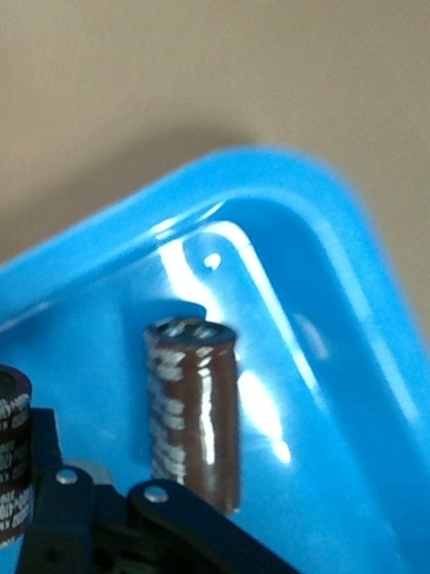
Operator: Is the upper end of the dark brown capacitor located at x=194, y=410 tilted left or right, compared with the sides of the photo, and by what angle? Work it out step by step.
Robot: Ends: upper x=189, y=317; lower x=199, y=512
Result: Left by 3°
